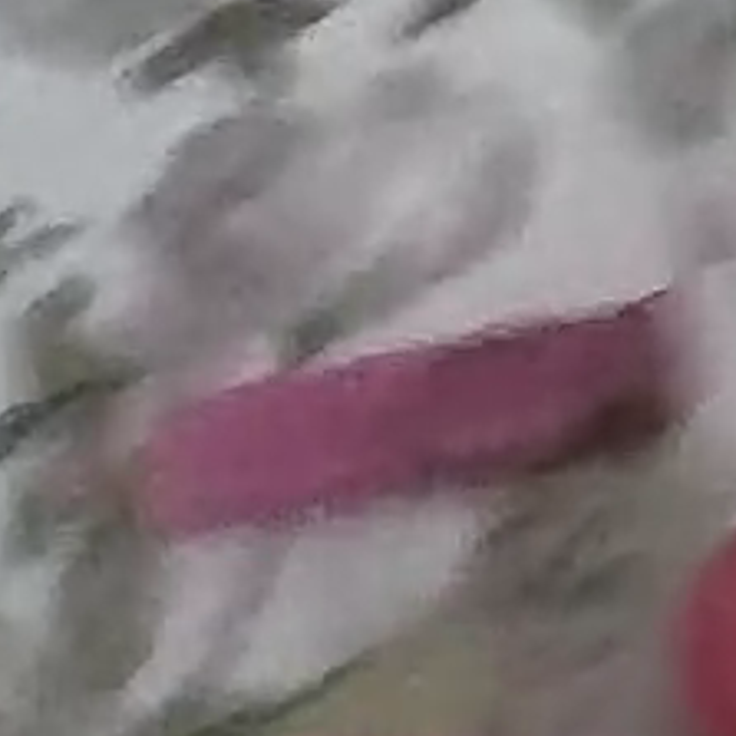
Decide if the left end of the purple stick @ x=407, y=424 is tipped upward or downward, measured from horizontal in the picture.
downward
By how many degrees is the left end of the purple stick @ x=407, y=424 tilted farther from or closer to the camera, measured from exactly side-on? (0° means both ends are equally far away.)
farther from the camera by 19°
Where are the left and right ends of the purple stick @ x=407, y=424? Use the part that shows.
x=132, y=485 and x=685, y=366
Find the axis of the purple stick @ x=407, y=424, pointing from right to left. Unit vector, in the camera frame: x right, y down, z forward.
x=-0.92, y=0.19, z=0.34
